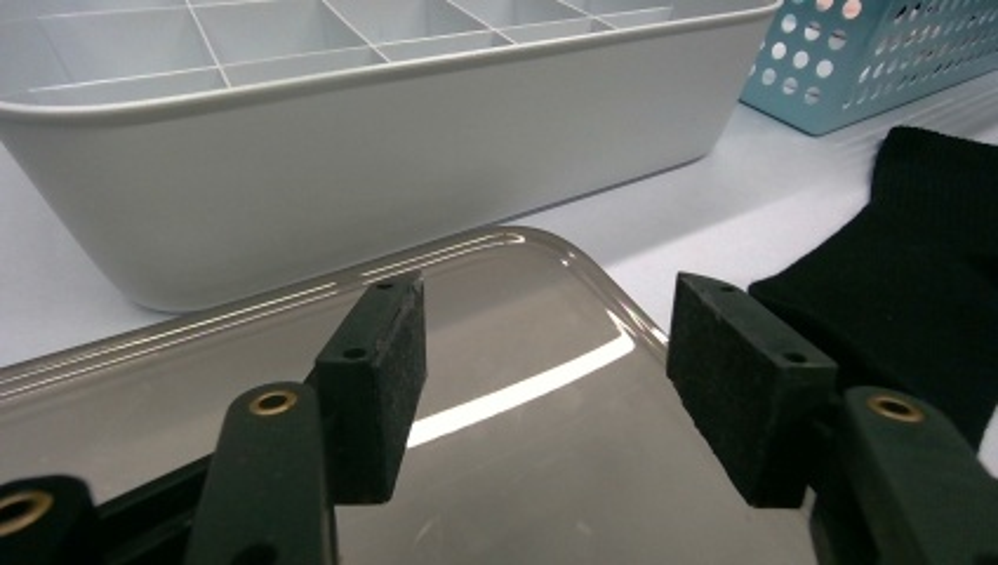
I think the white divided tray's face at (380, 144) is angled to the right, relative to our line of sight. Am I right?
Yes.

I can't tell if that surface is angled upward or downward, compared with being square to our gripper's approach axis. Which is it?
Downward.

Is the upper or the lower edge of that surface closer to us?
The upper edge.

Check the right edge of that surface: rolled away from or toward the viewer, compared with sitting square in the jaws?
Away from the viewer.

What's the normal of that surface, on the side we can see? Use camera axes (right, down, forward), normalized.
[0.49, 0.67, -0.56]

